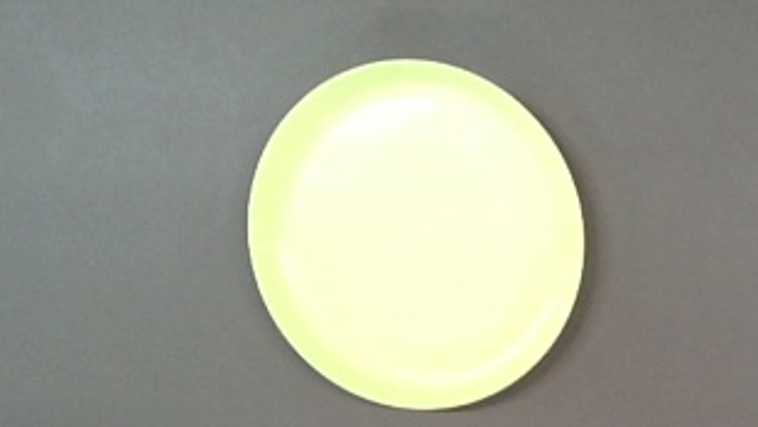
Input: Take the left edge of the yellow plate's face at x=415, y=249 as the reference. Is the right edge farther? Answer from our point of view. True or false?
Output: false
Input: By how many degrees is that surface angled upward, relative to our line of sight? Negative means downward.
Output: 0
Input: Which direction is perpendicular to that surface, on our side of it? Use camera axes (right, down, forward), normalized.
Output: x=-0.25, y=-0.03, z=-0.97
